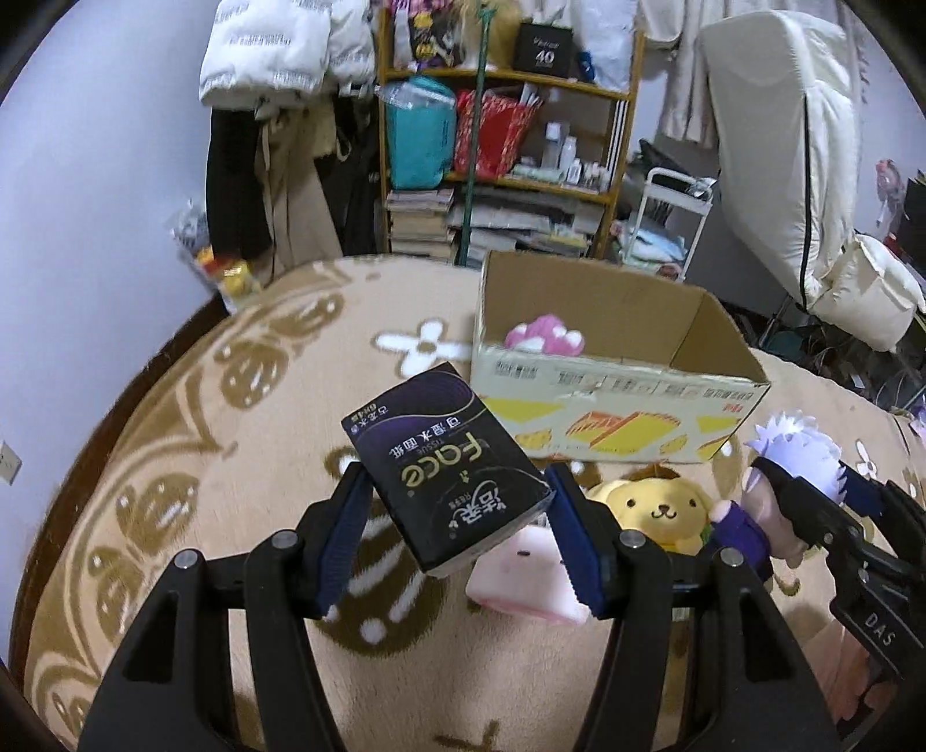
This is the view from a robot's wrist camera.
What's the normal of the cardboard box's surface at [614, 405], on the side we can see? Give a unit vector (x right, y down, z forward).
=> x=-0.07, y=0.72, z=-0.69
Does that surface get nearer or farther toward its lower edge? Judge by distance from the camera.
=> Farther
